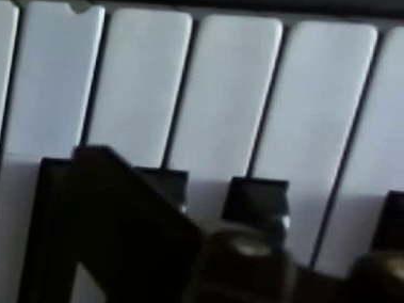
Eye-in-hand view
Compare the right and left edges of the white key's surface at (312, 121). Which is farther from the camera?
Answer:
right
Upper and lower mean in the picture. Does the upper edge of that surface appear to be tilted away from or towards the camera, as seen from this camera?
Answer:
towards
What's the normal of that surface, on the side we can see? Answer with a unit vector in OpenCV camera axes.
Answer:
[0.34, 0.34, -0.88]
